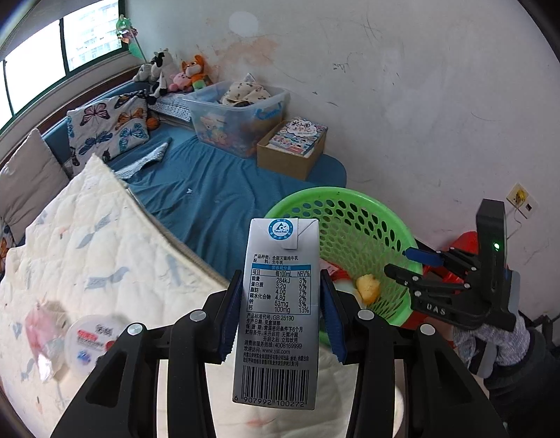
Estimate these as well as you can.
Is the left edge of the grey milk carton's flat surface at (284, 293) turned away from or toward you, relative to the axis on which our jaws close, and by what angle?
3 degrees away.

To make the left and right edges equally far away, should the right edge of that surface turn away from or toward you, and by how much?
Turn it 1 degree away from me.

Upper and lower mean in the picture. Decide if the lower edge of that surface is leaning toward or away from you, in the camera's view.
Toward.

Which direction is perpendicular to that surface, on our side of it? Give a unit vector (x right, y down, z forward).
(-0.03, -0.52, -0.85)

